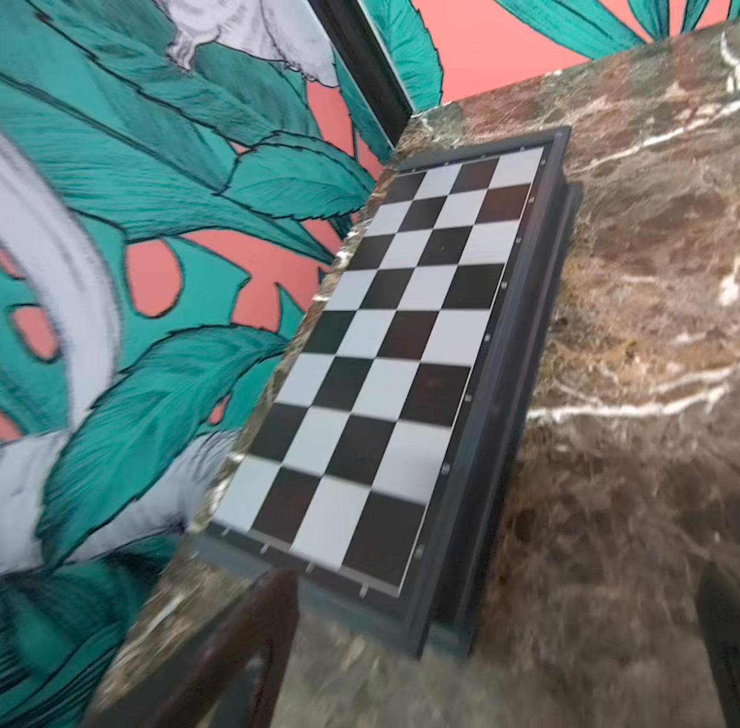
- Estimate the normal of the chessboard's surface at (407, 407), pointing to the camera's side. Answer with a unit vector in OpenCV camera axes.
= [-0.58, -0.52, -0.63]
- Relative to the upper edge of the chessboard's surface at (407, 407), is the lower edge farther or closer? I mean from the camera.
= closer
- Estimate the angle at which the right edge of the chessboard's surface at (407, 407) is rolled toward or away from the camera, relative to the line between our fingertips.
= 22° toward
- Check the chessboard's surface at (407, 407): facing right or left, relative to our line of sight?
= left
